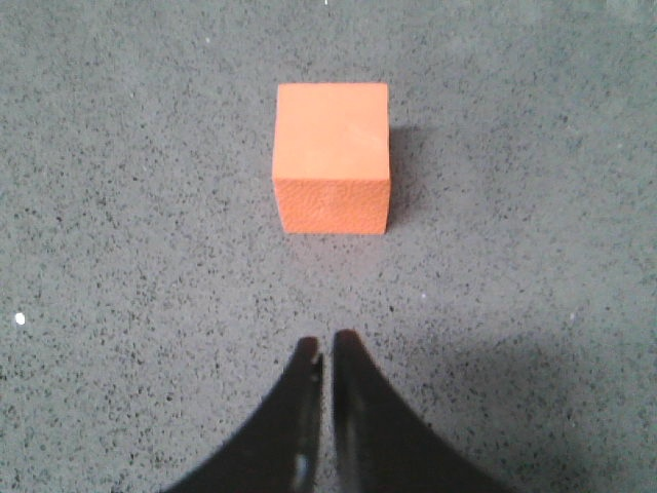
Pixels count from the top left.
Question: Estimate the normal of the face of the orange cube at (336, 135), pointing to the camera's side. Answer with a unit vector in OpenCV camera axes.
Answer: [-0.03, -0.45, -0.89]

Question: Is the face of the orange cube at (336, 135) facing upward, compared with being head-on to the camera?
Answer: yes

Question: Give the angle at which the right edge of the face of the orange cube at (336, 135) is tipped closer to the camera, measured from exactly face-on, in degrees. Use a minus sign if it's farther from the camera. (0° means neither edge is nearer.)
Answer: 1

